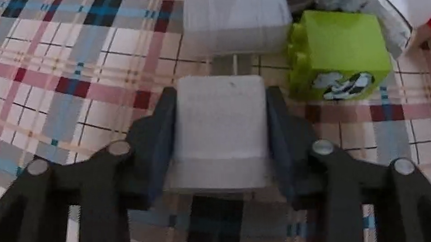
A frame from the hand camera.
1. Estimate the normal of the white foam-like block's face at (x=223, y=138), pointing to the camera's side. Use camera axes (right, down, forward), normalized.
(-0.05, -0.26, -0.96)
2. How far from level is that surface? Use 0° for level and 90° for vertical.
4°
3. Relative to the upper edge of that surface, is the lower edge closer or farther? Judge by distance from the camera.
closer
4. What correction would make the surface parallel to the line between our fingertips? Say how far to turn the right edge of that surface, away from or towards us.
turn it 3° away from us
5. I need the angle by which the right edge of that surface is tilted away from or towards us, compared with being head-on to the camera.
2° towards
